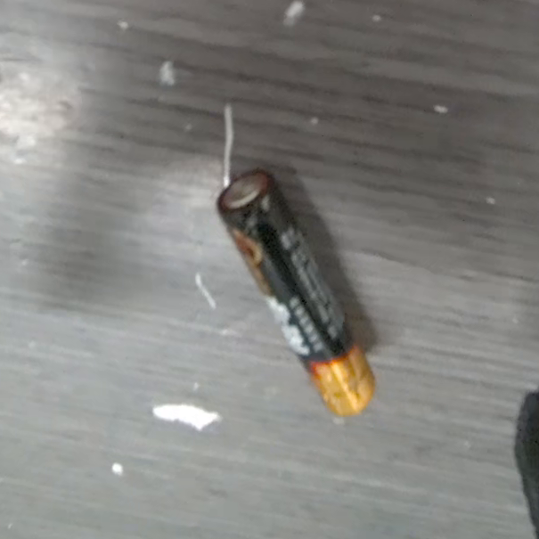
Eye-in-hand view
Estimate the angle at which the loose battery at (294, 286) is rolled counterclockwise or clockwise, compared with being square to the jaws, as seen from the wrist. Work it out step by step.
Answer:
Ends: upper (235, 174); lower (361, 412)
Axis, lower to upper (right, down, forward): [-0.43, -0.71, -0.56]
Fingers: [-0.03, -0.69, 0.72]
Result: counterclockwise by 26°
